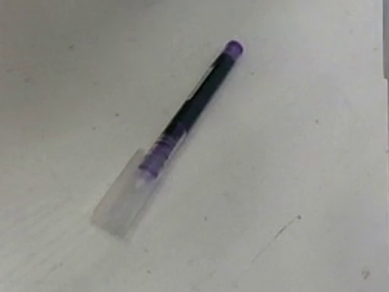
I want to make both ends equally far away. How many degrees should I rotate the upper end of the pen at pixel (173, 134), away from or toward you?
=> turn it 39 degrees toward me
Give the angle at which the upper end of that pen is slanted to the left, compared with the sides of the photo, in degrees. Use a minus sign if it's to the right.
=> -36
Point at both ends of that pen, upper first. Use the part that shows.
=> (239, 42) and (106, 228)
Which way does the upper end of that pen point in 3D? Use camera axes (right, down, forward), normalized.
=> (0.44, -0.66, 0.61)
